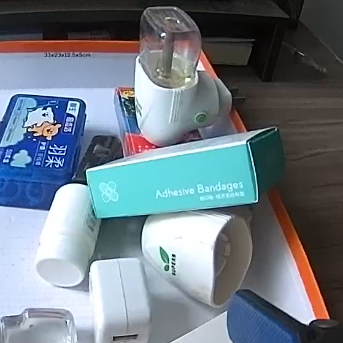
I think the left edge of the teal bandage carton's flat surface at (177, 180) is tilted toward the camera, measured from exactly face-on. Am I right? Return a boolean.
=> False
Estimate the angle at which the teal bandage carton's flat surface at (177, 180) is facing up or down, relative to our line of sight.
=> 15 degrees down.
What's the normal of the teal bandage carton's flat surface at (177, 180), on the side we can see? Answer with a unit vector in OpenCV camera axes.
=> x=-0.44, y=0.21, z=-0.87
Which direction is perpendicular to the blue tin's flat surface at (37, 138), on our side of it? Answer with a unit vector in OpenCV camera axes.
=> x=0.16, y=-0.73, z=-0.67
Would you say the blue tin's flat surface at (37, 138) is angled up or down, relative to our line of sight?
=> Up.
